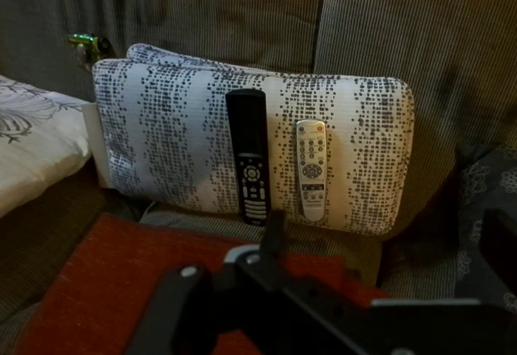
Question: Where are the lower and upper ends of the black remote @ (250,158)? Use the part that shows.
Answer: (256,226) and (244,89)

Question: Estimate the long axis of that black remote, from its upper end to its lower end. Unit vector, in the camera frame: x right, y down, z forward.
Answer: [0.07, 0.91, 0.40]

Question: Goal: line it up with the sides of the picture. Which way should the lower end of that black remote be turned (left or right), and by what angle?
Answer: Turn it left by 5 deg

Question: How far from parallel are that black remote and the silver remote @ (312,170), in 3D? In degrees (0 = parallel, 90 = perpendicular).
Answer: 6 deg

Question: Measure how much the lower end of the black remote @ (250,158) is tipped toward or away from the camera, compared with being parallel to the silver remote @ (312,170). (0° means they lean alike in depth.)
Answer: Away from the camera by 6 deg

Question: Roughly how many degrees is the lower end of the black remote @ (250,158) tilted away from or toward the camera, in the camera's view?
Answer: Away from the camera by 21 deg

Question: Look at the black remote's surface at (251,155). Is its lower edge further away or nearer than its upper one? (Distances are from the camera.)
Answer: Further away

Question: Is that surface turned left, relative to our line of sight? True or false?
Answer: True

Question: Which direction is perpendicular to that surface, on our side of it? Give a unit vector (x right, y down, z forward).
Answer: [-0.35, 0.41, -0.84]

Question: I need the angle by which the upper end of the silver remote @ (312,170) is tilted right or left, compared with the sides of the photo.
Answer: Left by 1 deg

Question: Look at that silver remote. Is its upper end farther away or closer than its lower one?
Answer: Closer

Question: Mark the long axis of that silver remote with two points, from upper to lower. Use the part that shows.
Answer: (311,119) and (312,220)

